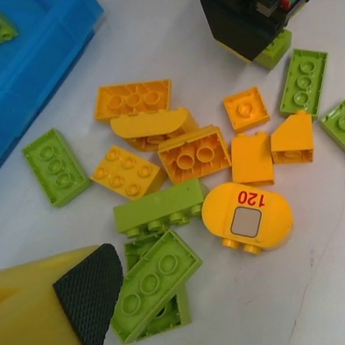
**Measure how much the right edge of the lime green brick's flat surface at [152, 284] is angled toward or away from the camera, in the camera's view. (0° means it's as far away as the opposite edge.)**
22 degrees toward.

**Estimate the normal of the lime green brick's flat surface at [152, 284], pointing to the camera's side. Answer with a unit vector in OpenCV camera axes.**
x=-0.33, y=-0.35, z=-0.88

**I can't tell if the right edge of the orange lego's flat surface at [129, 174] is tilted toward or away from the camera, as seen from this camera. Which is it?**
Toward.

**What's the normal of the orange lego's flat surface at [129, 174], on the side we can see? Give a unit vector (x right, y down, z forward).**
x=-0.35, y=-0.29, z=-0.89

